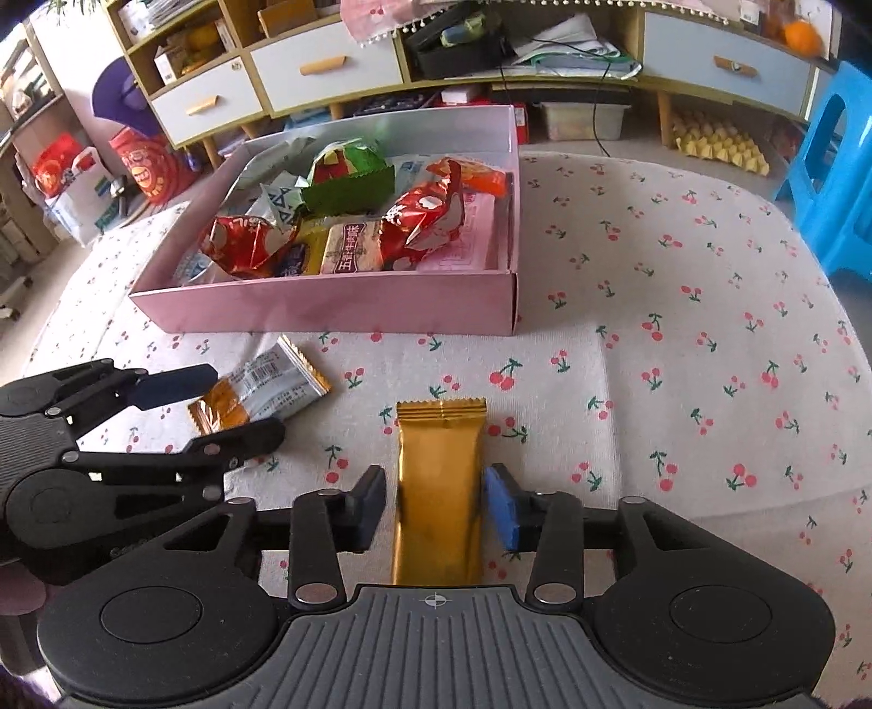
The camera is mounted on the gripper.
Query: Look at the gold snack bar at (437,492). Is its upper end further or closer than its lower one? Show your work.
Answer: Ends: upper (441,397); lower (433,586)
Axis, lower to upper (right, down, forward): x=0.04, y=-0.84, z=0.54
Result: further
